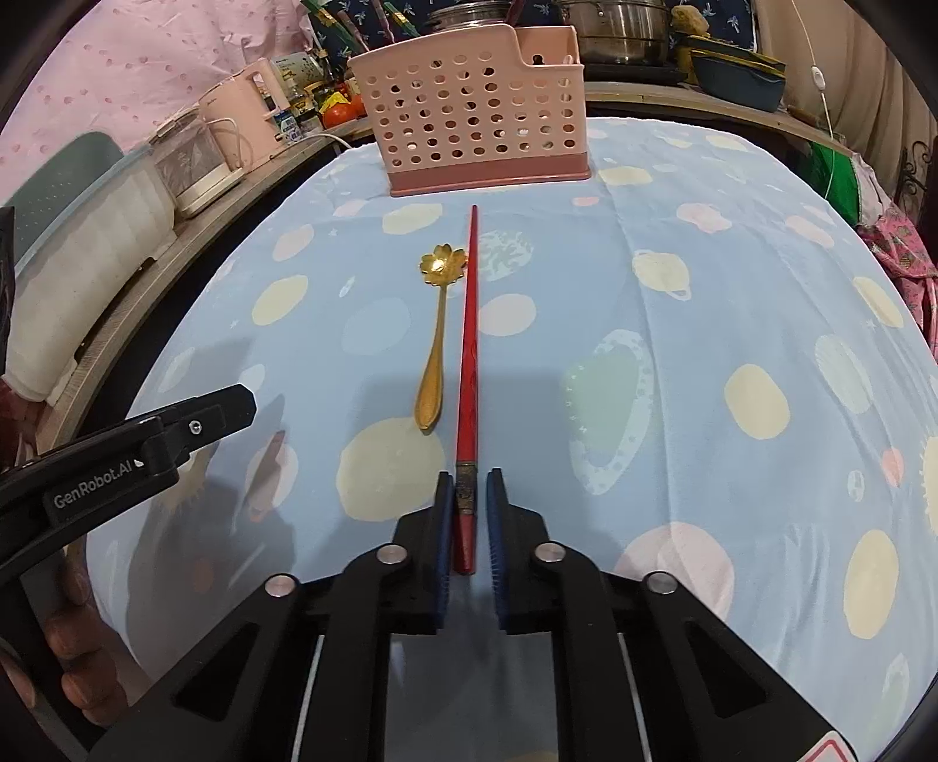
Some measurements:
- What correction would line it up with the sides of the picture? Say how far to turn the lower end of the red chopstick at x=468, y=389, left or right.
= Turn it 2° right.
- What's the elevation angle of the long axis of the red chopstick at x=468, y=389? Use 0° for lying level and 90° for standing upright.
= 0°.
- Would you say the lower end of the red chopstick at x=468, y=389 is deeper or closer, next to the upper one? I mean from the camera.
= Closer.
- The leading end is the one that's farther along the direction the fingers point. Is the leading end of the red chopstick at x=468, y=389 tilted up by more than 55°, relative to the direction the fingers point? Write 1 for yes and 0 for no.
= 0
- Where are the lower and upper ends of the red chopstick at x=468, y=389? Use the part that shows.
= x=463, y=574 and x=473, y=205
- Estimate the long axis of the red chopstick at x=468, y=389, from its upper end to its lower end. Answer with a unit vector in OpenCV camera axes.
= [-0.02, 0.80, -0.60]
